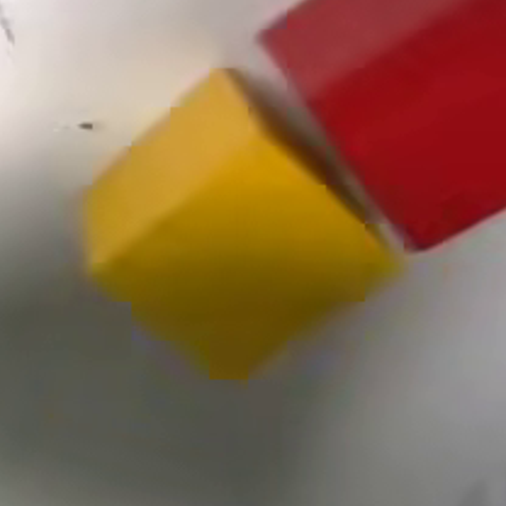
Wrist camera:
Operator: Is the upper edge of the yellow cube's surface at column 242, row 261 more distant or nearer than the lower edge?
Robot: Nearer
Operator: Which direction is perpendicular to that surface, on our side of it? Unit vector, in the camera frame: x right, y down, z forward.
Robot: (0.20, 0.46, -0.87)
